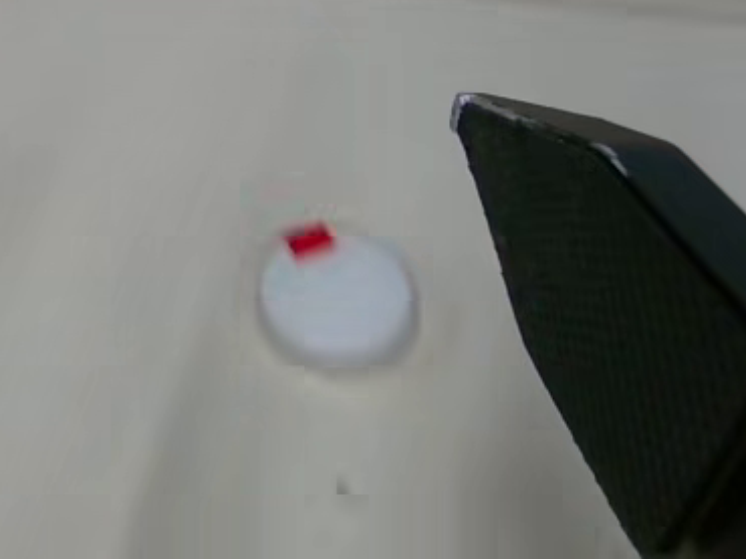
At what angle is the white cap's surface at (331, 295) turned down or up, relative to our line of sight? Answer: 30° up
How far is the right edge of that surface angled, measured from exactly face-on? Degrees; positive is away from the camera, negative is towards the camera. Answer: 1
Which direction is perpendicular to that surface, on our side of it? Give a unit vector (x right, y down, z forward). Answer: x=0.05, y=-0.51, z=-0.86
